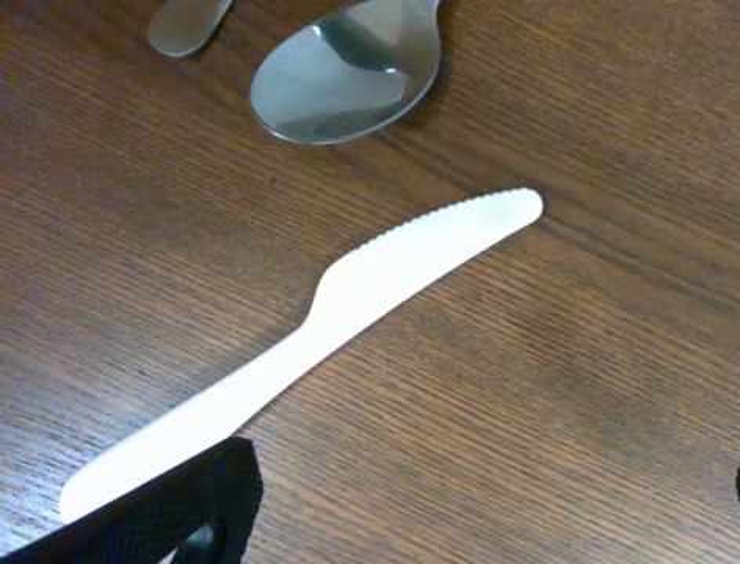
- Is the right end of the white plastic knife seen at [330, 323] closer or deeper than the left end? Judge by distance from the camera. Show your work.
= Ends: right [526, 177]; left [64, 521]
Axis, left to right (right, down, forward): (0.78, -0.60, -0.18)
Result: closer
